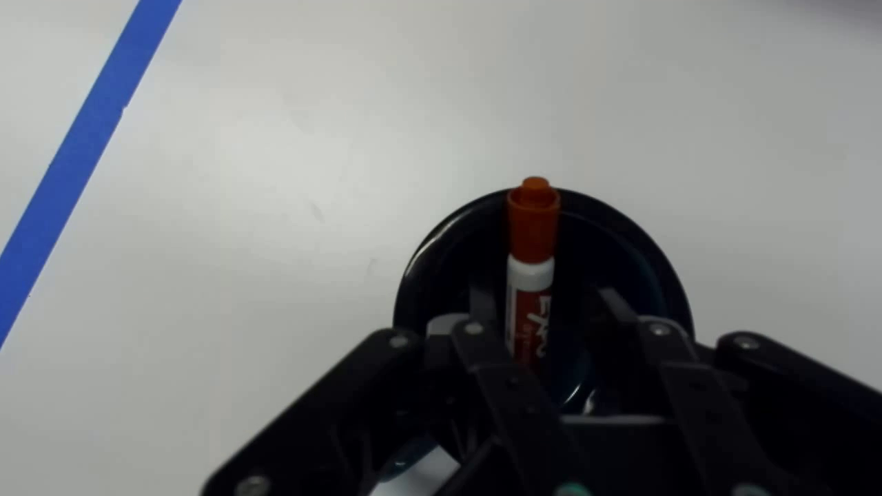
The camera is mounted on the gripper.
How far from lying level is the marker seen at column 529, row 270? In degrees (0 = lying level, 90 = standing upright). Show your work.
Ends: upper column 534, row 176; lower column 524, row 365
Axis, lower to upper (right, down, forward): [-0.03, -0.90, -0.44]
Up: [0.01, -0.24, -0.97]
Result: 40 degrees
